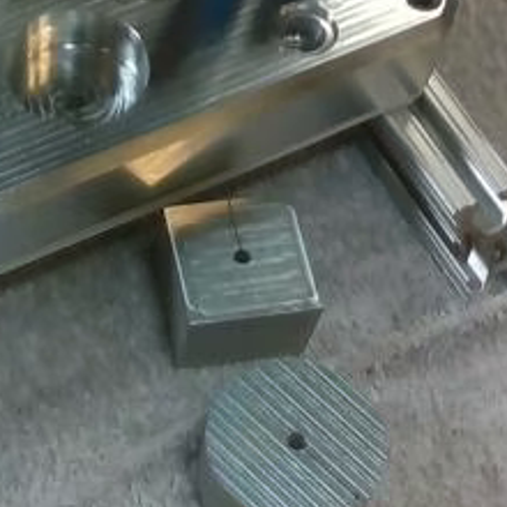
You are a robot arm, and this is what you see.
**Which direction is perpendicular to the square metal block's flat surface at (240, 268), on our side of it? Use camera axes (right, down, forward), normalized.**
(0.13, -0.52, -0.84)

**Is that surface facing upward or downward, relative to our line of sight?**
Up

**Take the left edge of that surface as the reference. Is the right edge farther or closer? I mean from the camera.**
Farther

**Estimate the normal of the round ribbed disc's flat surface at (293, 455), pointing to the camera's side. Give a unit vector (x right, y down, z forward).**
(0.13, -0.49, -0.86)

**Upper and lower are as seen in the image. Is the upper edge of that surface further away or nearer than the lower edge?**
Further away

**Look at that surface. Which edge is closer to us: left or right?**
Left

